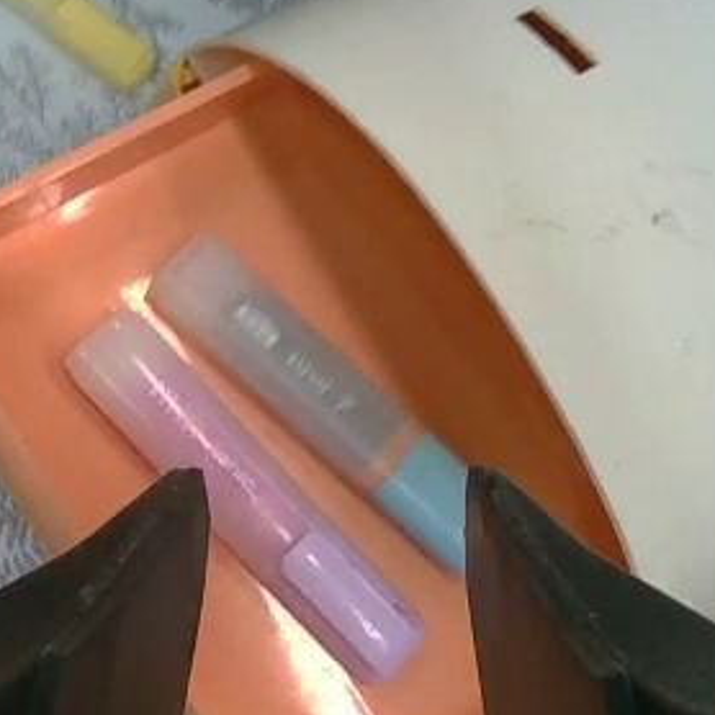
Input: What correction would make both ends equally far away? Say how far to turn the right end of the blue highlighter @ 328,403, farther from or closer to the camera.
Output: Turn it 7 degrees closer to the camera.
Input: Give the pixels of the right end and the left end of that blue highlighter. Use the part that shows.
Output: 485,546 and 172,261
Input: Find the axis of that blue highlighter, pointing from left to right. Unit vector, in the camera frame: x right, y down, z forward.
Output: x=0.73, y=0.67, z=0.10
